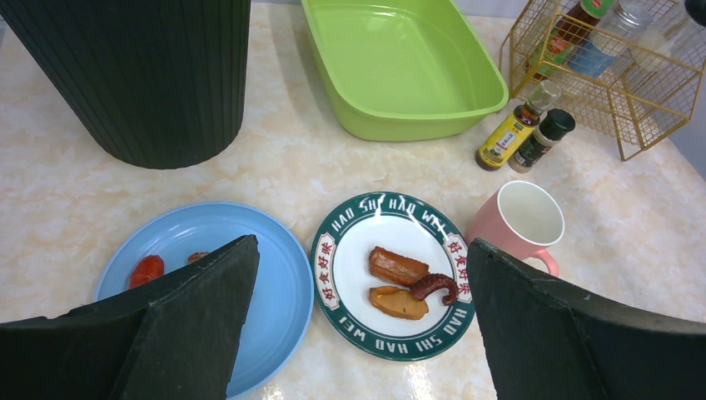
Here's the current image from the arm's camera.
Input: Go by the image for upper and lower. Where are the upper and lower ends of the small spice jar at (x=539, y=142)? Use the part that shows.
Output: (x=568, y=112) and (x=513, y=169)
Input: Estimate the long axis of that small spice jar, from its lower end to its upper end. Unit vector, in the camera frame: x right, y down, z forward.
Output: x=0.23, y=-0.54, z=-0.81
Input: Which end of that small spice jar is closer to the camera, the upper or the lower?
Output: upper
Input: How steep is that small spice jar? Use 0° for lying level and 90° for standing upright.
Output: 87 deg
